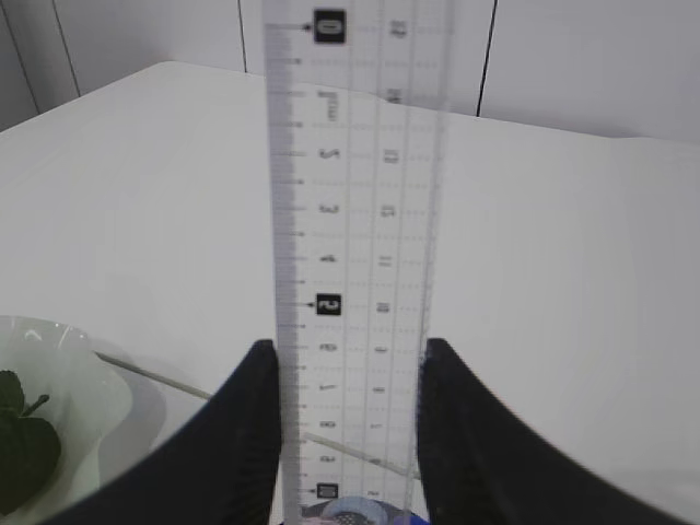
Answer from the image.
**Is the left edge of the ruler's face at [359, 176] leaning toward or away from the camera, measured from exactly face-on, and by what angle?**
1 deg away from the camera

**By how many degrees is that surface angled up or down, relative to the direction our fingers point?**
3 deg up

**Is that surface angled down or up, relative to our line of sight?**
down

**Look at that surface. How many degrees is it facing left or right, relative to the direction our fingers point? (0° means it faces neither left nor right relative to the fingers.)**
3 deg left

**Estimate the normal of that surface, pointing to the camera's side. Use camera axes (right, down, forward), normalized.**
(-0.03, 0.40, -0.92)

